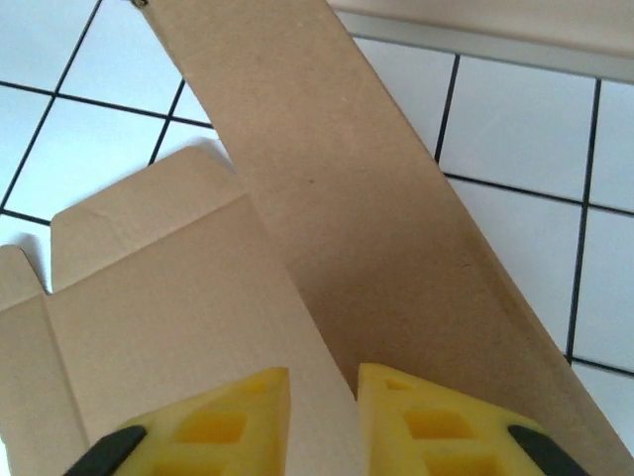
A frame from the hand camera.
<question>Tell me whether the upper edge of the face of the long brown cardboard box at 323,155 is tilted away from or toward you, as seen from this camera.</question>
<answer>Away</answer>
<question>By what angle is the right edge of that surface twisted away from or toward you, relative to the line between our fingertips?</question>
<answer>Toward by 4°</answer>
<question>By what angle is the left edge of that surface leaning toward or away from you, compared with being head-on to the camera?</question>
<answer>Away by 4°</answer>
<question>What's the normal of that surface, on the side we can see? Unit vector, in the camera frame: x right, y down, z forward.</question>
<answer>(-0.08, -0.16, -0.98)</answer>
